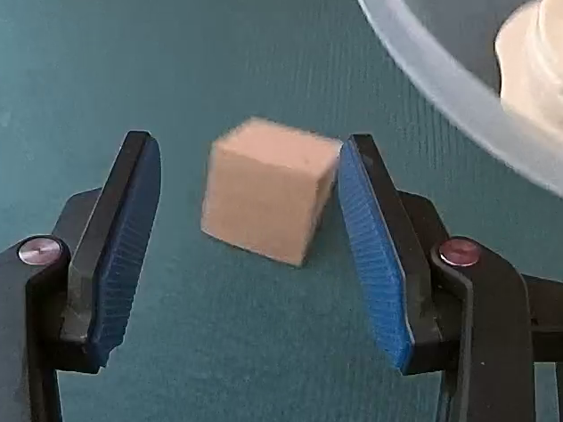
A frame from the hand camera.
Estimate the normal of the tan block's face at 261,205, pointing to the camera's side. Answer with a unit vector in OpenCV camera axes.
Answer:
(-0.36, 0.42, -0.83)
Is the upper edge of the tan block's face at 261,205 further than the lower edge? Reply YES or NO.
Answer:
NO
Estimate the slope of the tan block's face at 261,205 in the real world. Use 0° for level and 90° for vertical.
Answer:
48 degrees
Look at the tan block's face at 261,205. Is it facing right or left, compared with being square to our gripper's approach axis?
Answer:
left
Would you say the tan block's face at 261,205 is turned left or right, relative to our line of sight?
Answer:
left
